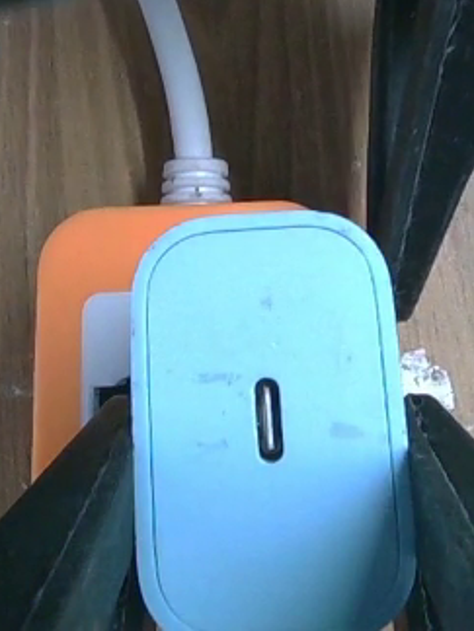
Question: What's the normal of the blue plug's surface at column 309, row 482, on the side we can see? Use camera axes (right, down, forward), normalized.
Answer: [-0.03, -0.06, -1.00]

